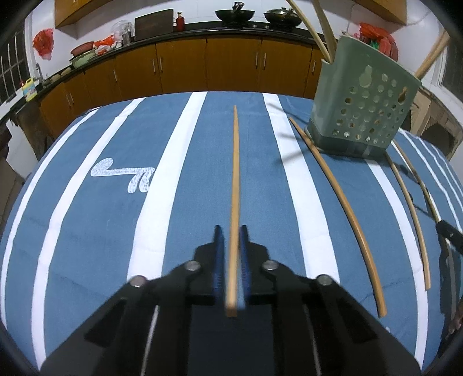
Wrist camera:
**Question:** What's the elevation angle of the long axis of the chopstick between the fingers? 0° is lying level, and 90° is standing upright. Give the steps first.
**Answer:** Ends: lower (231, 316); upper (236, 105)
Axis, upper to lower (right, down, forward): (-0.03, 0.77, -0.63)
Up: (0.02, -0.62, -0.78)
Result: 1 degree

